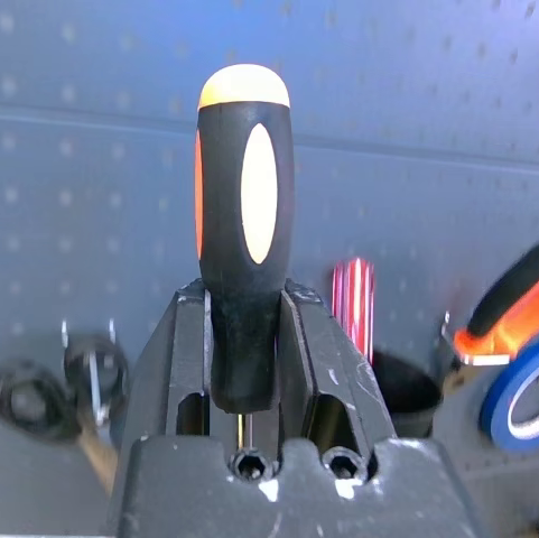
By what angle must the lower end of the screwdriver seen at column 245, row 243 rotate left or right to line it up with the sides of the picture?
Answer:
Turn it 1 deg right
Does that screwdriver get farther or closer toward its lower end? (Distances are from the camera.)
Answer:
Farther
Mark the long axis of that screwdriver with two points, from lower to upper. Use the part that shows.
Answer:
column 241, row 413 and column 249, row 64
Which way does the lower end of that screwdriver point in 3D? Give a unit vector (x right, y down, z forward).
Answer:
(-0.04, 0.96, 0.26)
